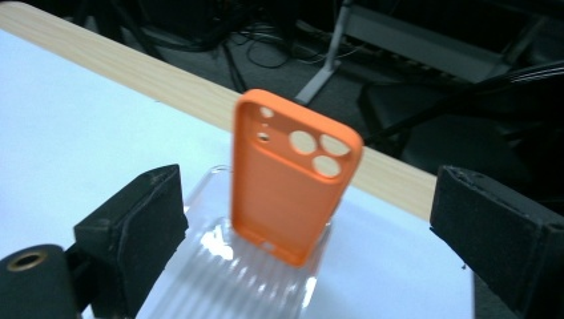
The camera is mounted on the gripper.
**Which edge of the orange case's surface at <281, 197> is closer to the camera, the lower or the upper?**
Upper.

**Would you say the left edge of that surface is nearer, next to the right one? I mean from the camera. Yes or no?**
No.

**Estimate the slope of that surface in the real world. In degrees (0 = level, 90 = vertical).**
87°.

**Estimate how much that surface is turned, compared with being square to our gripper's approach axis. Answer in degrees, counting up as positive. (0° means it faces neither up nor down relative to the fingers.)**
-24

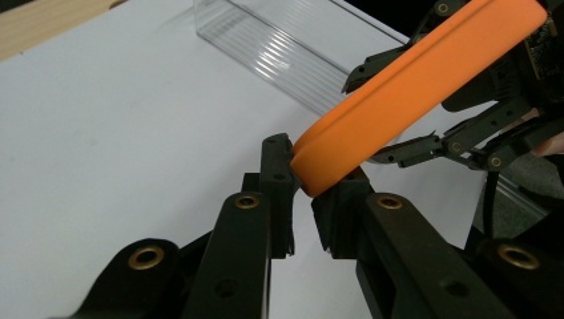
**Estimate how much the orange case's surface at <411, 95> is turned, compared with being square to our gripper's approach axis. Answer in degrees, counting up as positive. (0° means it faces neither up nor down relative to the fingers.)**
9

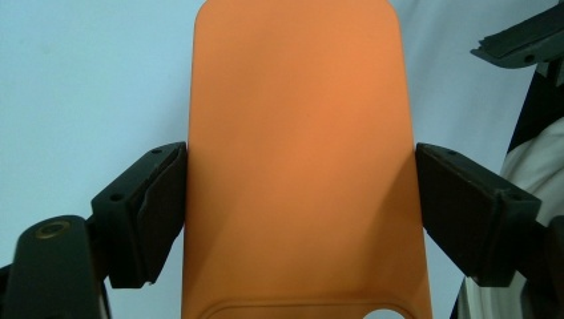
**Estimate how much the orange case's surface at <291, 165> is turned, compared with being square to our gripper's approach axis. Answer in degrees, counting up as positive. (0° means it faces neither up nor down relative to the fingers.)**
29

